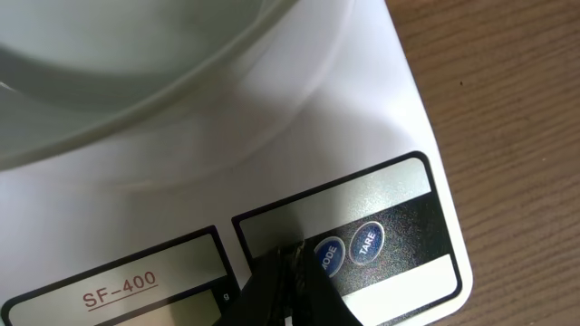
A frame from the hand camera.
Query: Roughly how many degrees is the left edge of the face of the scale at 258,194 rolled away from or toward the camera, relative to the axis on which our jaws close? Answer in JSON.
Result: {"direction": "toward", "degrees": 6}
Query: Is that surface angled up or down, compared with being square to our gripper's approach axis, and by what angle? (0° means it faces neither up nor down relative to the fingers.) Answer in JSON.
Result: {"direction": "up", "degrees": 24}
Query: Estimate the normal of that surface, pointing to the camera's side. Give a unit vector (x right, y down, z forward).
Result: [0.10, 0.04, -0.99]
